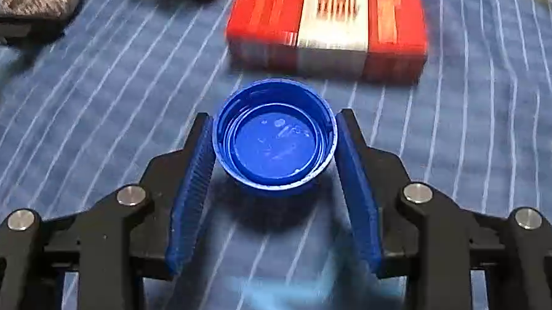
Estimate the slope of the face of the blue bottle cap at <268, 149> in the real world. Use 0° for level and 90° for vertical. 2 degrees
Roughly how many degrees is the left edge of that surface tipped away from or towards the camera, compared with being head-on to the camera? Away from the camera by 3 degrees
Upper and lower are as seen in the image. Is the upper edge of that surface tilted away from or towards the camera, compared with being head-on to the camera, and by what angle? Away from the camera by 23 degrees
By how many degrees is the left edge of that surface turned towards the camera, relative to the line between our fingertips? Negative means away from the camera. -2
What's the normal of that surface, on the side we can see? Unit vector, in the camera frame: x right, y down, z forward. [-0.04, -0.38, -0.92]
